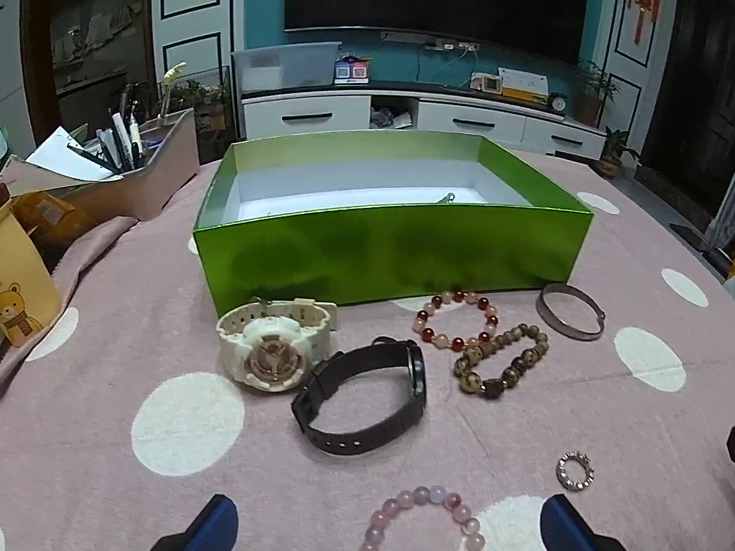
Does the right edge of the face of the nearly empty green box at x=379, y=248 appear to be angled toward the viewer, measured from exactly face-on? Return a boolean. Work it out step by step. Normal (right, down, forward): x=0.20, y=0.58, z=-0.79
Result: False
